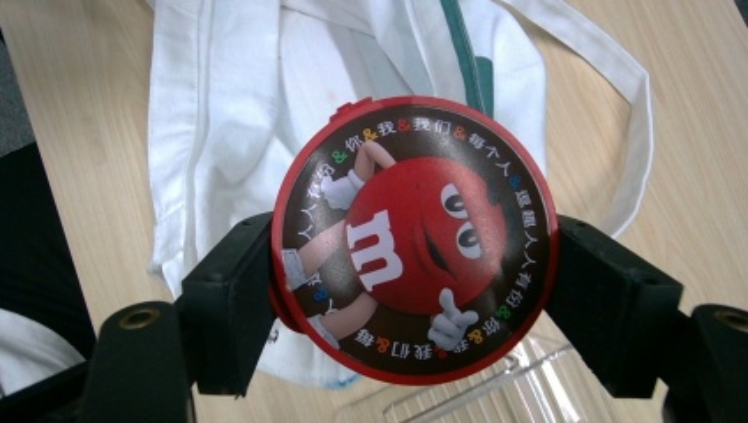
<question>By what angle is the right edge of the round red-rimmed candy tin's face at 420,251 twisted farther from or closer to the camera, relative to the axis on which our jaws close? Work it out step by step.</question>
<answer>Normal (right, down, forward): (0.06, 0.03, -1.00)
Line between the fingertips: (1.00, 0.01, 0.01)
Result: farther by 3 degrees</answer>
